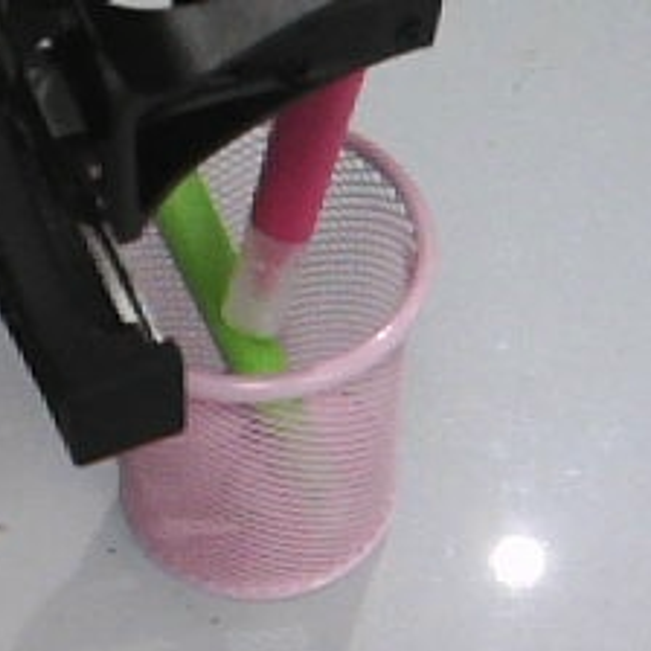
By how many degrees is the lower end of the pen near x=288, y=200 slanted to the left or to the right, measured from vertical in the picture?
Left by 19°.
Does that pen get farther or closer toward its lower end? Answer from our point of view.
Farther.
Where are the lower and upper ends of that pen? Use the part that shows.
x=244, y=331 and x=335, y=62
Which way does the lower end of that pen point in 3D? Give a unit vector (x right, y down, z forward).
[-0.23, 0.51, 0.83]
